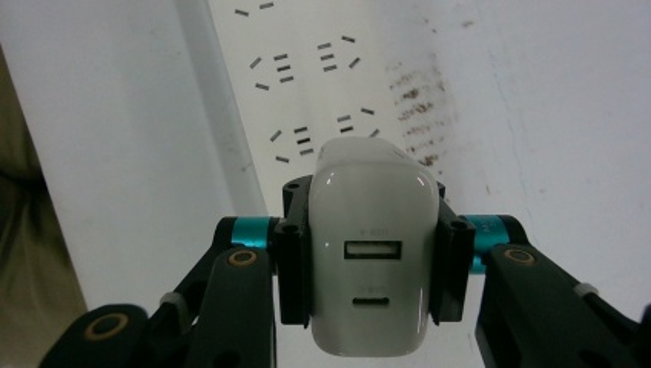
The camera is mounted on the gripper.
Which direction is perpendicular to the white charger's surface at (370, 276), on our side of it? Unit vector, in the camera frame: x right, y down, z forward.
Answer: [-0.01, 0.23, -0.97]
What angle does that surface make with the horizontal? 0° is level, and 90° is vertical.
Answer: 11 degrees
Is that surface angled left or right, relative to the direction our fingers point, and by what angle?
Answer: left by 1 degree
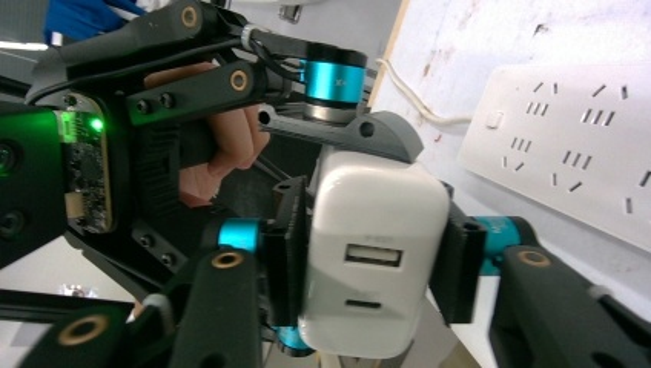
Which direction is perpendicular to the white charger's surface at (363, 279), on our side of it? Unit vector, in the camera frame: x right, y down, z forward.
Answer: [-0.11, 0.34, -0.93]
